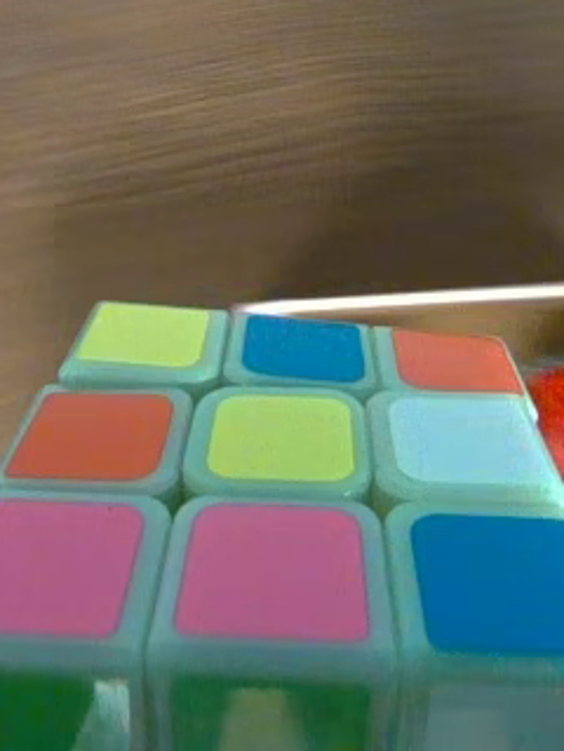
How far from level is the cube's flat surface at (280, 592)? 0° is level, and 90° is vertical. 55 degrees
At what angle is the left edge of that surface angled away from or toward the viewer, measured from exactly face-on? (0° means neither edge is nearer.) toward by 3 degrees
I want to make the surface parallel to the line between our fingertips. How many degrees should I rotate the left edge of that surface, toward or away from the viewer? turn it away from the viewer by 2 degrees
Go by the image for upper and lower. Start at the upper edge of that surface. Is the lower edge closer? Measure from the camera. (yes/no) yes
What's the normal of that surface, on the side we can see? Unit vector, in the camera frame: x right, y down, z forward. x=0.05, y=-0.81, z=-0.59
